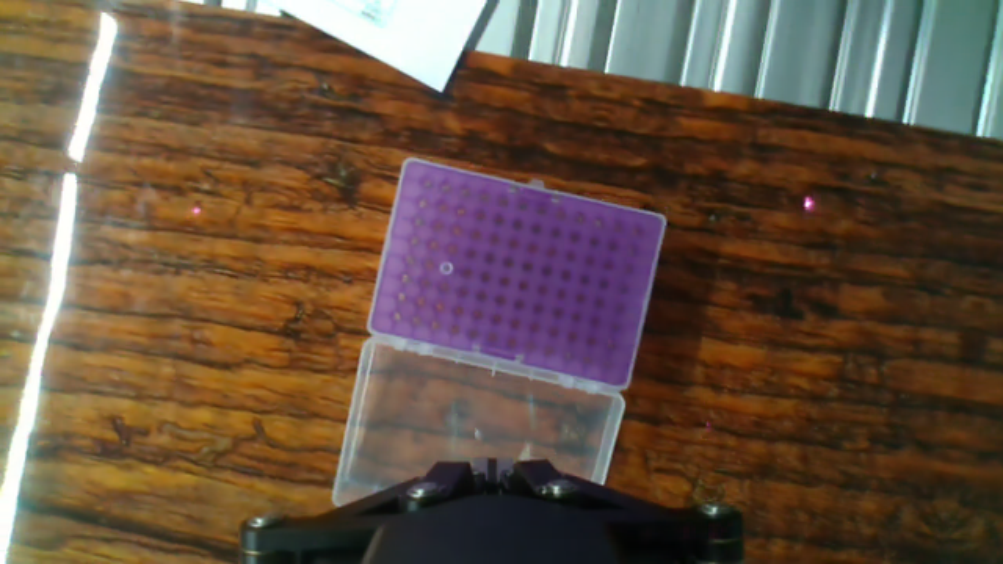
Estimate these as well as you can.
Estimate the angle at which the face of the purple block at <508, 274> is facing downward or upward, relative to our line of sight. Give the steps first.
Normal (right, down, forward): [-0.02, 0.03, -1.00]
Result: 1 deg down.
